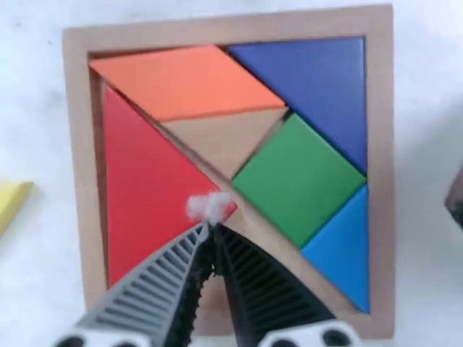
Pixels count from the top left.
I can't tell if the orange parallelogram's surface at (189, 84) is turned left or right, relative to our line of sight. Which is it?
Left
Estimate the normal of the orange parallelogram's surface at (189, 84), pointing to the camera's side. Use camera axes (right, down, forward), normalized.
[-0.13, 0.11, -0.98]
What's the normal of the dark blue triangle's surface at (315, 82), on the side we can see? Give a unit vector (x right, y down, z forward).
[-0.10, 0.07, -0.99]
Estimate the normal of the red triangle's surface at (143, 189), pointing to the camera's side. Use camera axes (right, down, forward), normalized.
[-0.17, 0.09, -0.98]
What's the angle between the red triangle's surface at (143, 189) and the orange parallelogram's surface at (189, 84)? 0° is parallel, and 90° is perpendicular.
2°
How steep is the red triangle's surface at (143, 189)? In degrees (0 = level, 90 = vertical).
1°
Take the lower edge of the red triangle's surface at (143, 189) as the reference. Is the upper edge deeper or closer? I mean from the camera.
Closer
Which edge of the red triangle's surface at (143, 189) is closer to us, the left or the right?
The right edge
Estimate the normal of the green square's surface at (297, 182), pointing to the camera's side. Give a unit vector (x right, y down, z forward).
[-0.11, 0.09, -0.99]
